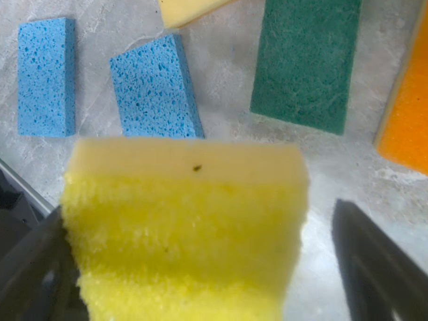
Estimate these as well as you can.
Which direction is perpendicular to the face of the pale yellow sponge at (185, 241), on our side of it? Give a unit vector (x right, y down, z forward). x=0.00, y=0.56, z=-0.83
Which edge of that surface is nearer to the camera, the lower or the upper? The upper edge
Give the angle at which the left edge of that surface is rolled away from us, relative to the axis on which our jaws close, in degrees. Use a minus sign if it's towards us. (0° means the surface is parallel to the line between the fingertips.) 2
